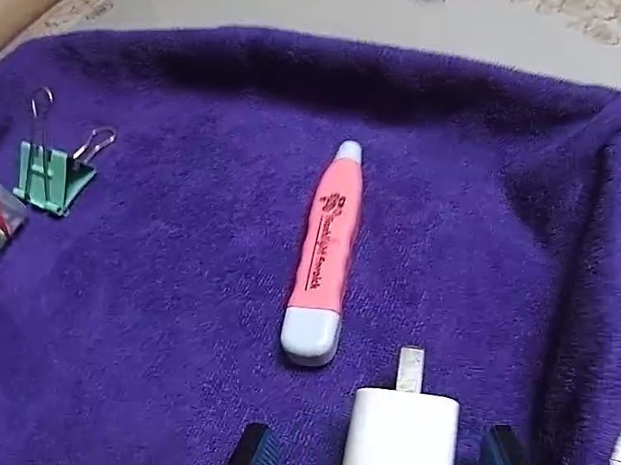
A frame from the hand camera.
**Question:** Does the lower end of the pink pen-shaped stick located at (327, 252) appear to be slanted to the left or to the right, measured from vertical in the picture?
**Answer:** left

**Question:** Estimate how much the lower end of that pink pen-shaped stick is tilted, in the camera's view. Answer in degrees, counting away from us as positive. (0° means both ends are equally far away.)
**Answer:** -37

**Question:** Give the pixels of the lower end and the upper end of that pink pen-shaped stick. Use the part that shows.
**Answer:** (303, 365) and (353, 141)

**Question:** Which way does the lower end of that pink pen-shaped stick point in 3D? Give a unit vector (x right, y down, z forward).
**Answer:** [-0.20, 0.78, -0.60]

